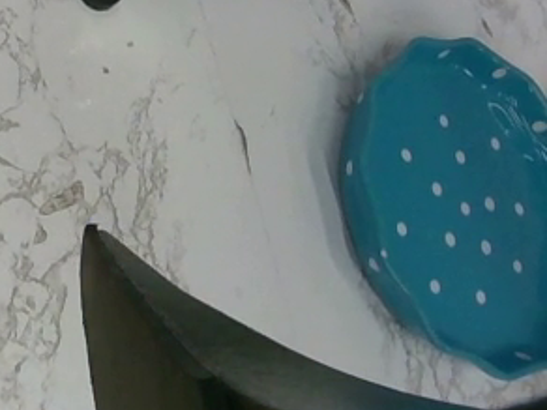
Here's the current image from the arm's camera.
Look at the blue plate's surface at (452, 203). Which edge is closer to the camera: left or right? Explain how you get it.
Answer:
Normal (right, down, forward): (0.69, -0.16, -0.70)
Result: left
